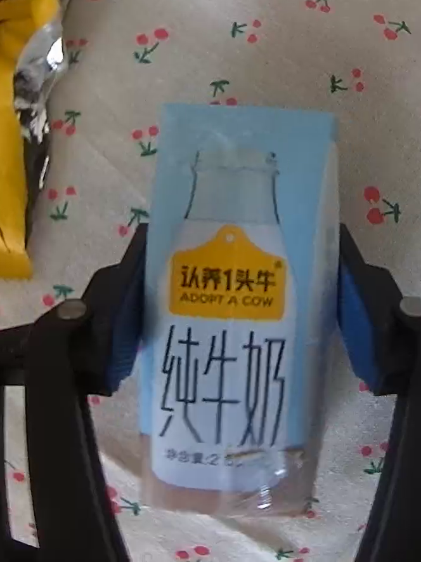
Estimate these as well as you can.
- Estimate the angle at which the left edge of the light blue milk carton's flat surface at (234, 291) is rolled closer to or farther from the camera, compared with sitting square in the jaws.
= 1° farther from the camera
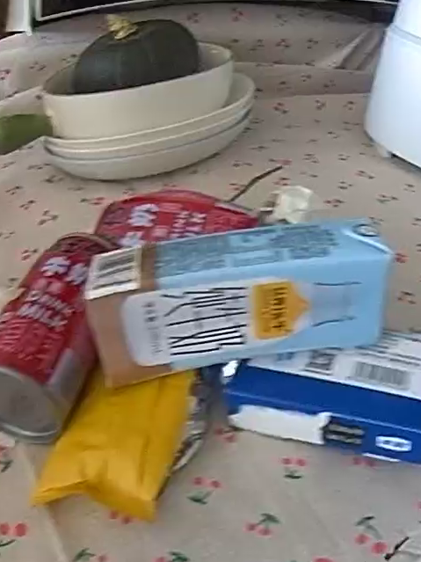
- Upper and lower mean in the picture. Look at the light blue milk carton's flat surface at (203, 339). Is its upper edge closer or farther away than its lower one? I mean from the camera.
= closer
